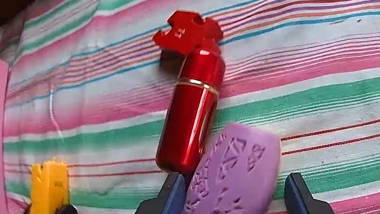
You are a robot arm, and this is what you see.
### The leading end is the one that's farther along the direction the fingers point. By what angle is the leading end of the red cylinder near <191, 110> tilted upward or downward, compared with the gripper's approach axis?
61 degrees upward

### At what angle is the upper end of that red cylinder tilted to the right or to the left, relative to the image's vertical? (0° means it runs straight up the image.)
15 degrees to the right

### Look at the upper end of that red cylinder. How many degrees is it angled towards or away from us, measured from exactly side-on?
12 degrees away from us

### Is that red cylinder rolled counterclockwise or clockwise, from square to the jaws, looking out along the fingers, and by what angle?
14 degrees clockwise

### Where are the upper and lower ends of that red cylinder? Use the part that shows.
<208, 48> and <176, 173>

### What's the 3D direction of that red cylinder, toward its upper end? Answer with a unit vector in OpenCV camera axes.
(0.25, -0.94, 0.21)

